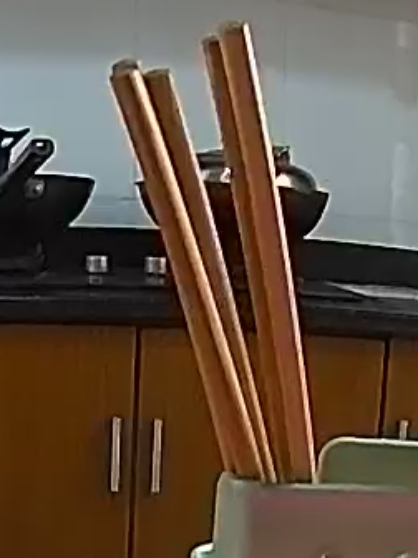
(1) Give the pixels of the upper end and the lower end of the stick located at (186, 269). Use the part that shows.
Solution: (121, 60) and (245, 481)
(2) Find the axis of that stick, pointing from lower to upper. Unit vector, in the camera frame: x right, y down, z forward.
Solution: x=-0.23, y=-0.89, z=-0.38
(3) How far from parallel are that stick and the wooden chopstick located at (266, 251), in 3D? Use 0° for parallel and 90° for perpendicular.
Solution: 8 deg
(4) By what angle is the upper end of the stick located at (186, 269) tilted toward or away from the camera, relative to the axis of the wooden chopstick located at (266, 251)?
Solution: away from the camera by 8 deg
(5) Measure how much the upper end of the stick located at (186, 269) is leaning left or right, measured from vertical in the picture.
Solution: left by 16 deg
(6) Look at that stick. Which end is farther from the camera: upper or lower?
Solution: the lower end
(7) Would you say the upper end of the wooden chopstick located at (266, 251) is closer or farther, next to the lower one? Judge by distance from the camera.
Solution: closer
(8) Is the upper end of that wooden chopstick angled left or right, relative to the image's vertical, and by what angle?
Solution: left by 10 deg
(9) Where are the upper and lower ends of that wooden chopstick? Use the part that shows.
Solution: (222, 25) and (301, 481)
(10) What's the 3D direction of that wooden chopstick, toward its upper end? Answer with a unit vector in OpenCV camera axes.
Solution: x=-0.17, y=-0.85, z=-0.50
